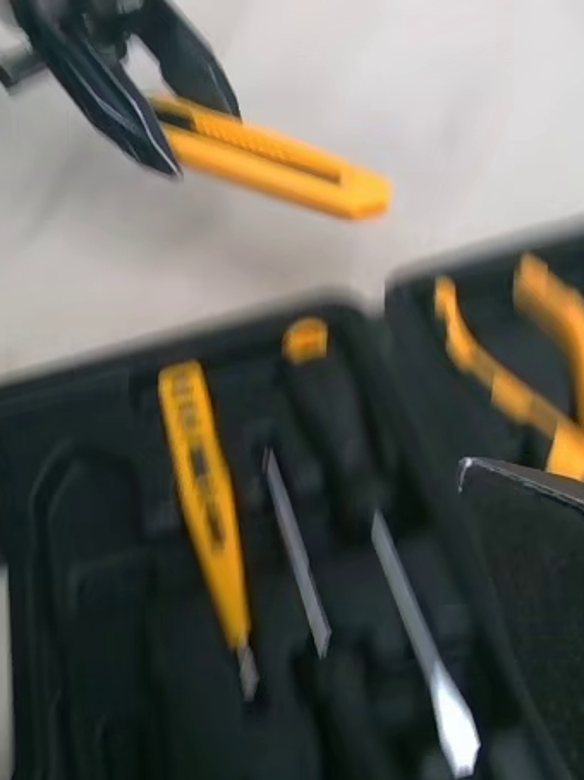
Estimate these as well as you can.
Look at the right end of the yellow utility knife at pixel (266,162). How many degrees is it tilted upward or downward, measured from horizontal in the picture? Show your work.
Ends: right (386,207); left (144,116)
Result: down by 21°
